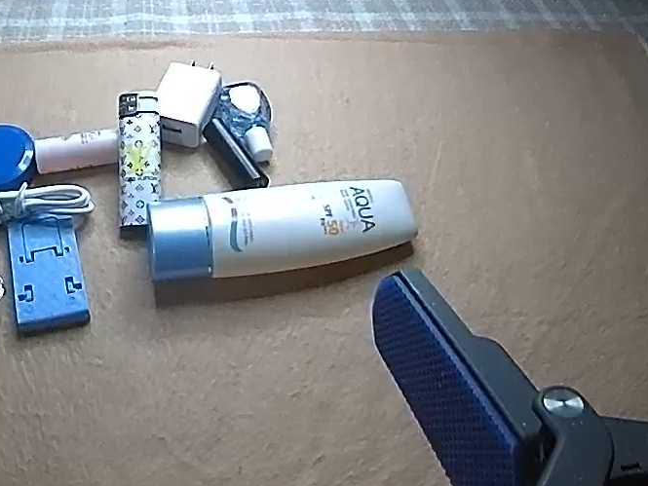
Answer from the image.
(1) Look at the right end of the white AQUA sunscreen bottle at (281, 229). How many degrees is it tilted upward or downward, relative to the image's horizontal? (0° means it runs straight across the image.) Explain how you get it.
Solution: Ends: right (414, 208); left (147, 244)
Result: 8° upward
